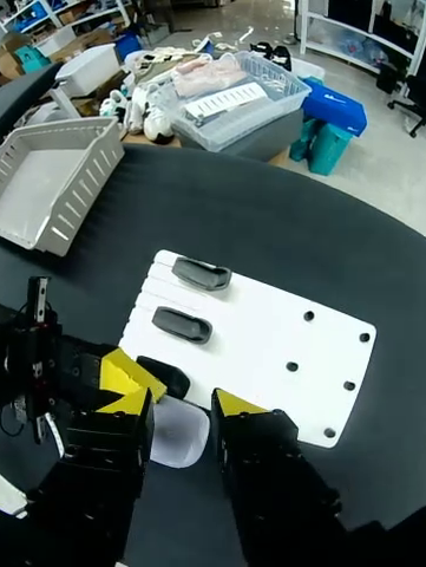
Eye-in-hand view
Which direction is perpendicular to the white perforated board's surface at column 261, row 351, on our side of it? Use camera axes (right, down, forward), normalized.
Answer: [-0.08, -0.26, -0.96]
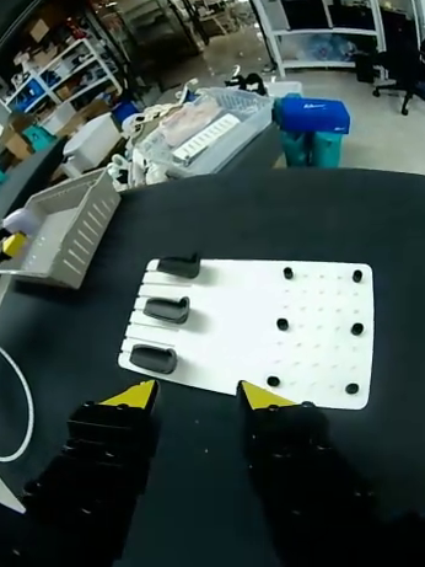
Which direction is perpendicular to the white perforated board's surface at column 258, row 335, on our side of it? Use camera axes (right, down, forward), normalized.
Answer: [-0.34, -0.43, -0.84]
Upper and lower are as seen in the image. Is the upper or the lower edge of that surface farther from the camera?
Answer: the upper edge
